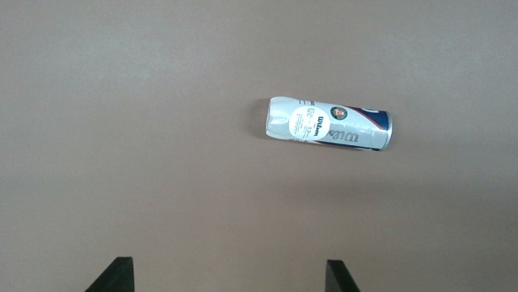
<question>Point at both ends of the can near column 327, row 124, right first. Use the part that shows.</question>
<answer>column 391, row 132 and column 267, row 117</answer>
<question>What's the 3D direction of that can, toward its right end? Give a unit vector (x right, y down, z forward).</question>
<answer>[0.99, 0.12, 0.03]</answer>
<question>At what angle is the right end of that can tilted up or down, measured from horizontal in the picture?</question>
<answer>7 degrees down</answer>
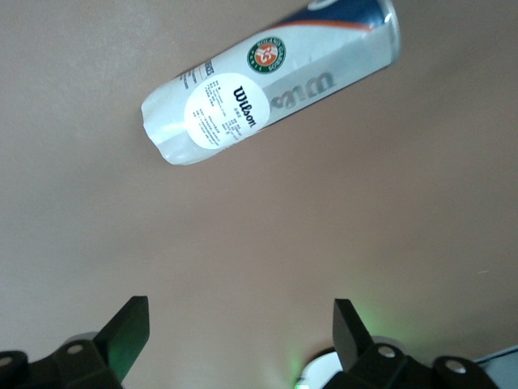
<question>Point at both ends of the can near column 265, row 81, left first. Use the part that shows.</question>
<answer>column 152, row 142 and column 395, row 12</answer>
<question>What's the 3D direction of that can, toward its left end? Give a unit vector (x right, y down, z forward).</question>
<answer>[-0.89, 0.41, 0.20]</answer>
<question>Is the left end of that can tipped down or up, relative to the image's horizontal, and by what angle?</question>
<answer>28 degrees down</answer>
